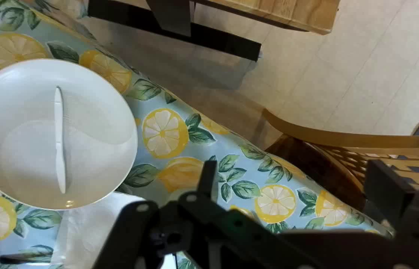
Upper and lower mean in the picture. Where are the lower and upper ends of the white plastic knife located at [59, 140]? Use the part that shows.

[61, 193] and [57, 86]

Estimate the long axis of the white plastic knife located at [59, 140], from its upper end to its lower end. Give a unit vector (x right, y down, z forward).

(-0.05, 0.99, 0.15)

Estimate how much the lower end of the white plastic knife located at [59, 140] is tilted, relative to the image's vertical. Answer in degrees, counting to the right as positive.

2

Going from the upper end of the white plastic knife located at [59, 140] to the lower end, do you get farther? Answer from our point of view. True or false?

True.

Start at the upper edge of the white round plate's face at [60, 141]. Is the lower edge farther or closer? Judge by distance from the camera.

Farther.

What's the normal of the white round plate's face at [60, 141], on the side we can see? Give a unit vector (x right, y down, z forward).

(0.03, 0.11, -0.99)

